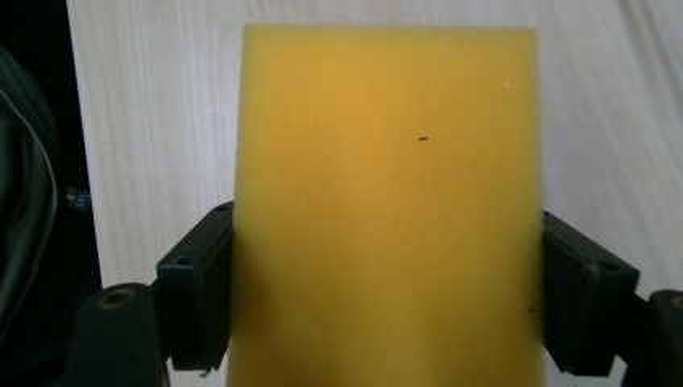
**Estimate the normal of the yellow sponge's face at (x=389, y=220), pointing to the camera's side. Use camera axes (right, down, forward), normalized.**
x=-0.03, y=-0.01, z=-1.00

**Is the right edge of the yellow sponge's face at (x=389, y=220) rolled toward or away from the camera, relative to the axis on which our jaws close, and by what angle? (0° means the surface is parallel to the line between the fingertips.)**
toward by 2°

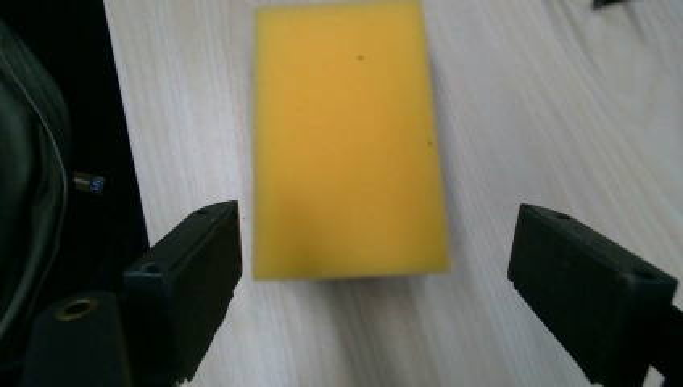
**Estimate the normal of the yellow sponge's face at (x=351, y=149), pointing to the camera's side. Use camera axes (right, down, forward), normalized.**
x=-0.04, y=-0.20, z=-0.98

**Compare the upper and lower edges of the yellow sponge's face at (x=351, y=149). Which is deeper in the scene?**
upper

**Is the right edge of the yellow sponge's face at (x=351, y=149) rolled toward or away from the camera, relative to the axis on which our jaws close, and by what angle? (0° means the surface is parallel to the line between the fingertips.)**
toward by 3°

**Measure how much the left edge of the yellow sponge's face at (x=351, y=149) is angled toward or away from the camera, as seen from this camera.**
away by 1°

